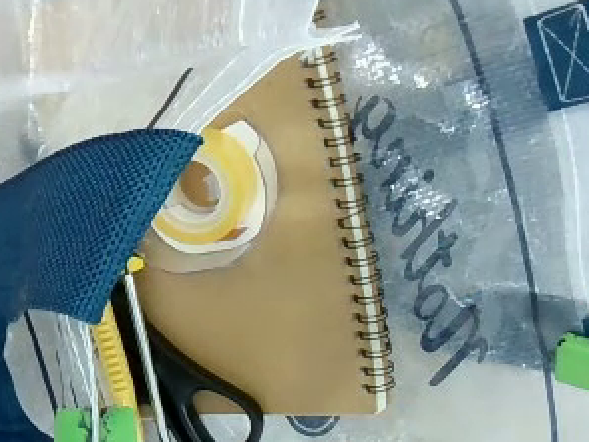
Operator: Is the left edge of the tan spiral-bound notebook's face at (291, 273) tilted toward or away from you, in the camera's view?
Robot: away
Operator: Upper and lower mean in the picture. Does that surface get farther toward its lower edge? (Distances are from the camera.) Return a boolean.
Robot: true
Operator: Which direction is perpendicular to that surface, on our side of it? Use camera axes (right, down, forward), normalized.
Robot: [-0.33, 0.23, -0.92]
